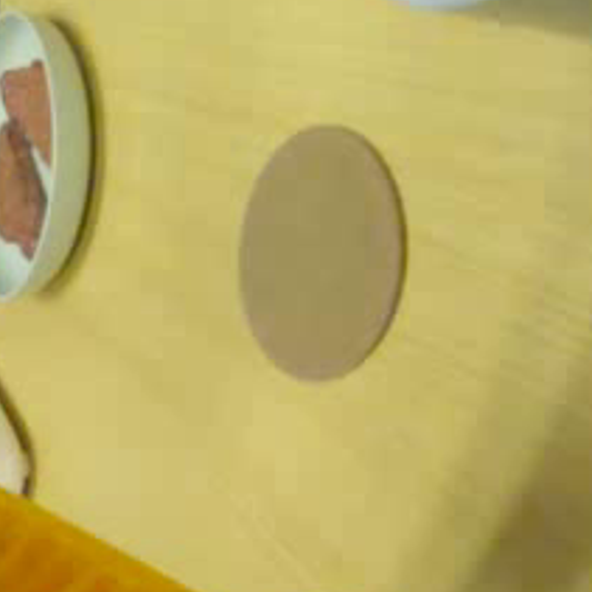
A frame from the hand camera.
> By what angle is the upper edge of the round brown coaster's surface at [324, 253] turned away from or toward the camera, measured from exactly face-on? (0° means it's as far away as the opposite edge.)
toward the camera by 1°
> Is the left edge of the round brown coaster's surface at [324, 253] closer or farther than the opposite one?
farther
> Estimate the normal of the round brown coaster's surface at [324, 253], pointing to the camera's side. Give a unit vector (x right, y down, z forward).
(-0.84, 0.02, -0.54)
